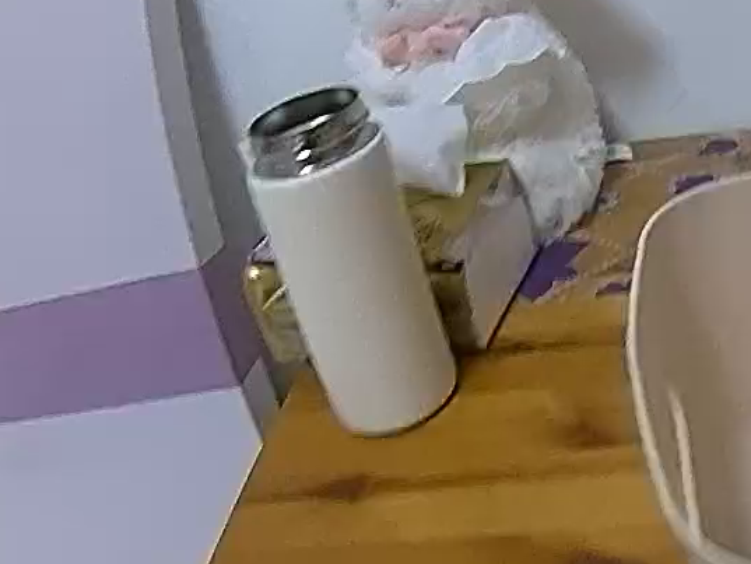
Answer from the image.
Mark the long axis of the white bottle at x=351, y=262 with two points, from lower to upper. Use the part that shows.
x=408, y=430 and x=303, y=93
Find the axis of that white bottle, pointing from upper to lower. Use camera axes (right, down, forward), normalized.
(0.28, 0.85, 0.44)
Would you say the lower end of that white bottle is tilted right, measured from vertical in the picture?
yes
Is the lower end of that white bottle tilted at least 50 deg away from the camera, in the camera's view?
no
